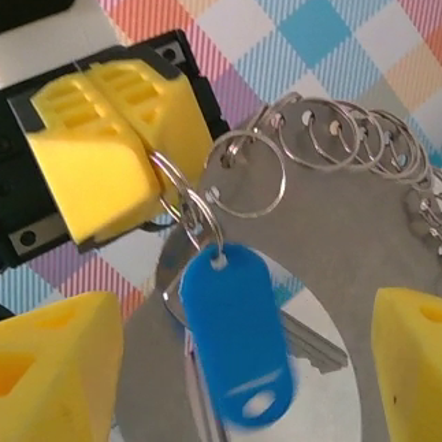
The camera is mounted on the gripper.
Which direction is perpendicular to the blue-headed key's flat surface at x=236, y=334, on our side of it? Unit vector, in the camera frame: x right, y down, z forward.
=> (0.22, 0.31, -0.93)
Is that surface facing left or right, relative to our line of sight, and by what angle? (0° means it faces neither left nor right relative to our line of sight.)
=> 16° right
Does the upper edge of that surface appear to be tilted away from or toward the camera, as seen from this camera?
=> Toward the camera
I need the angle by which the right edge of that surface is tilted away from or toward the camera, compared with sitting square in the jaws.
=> 15° away from the camera
